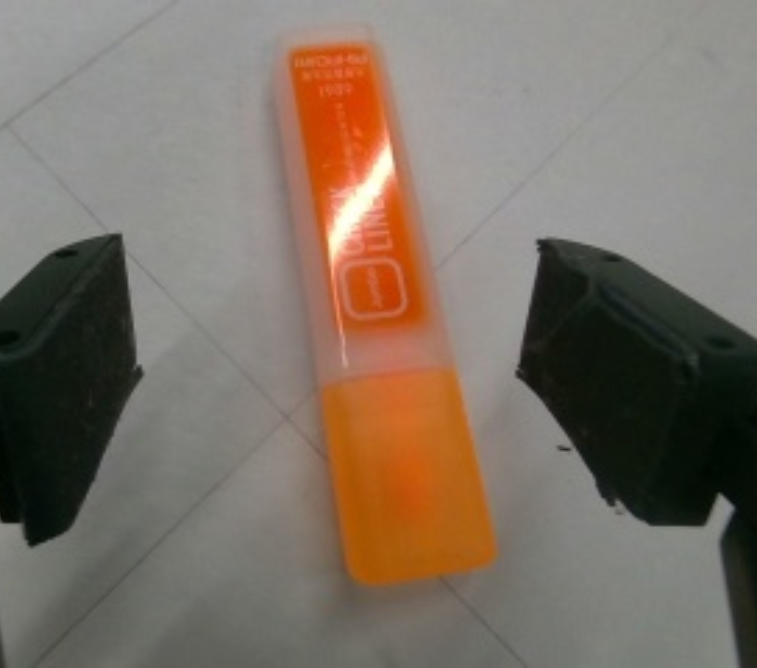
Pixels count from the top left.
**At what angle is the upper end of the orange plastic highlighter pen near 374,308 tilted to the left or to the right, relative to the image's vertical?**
11° left

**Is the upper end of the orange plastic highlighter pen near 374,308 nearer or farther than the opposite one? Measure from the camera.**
farther

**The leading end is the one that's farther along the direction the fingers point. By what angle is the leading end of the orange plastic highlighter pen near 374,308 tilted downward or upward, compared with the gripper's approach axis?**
58° up

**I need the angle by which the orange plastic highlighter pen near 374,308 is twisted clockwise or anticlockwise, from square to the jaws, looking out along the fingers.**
10° anticlockwise

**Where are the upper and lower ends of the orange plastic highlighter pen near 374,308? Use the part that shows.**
320,33 and 426,579

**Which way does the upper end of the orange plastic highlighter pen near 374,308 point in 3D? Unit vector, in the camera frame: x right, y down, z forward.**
(-0.18, -0.96, 0.22)

